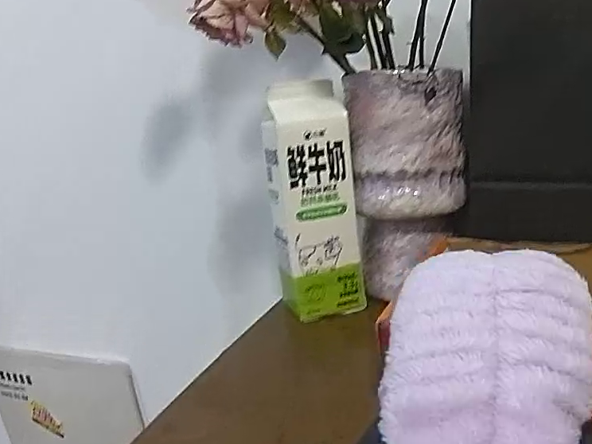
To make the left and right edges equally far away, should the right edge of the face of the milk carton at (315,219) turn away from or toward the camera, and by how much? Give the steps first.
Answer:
Normal (right, down, forward): (0.25, 0.15, -0.96)
Result: turn it toward the camera by 16°
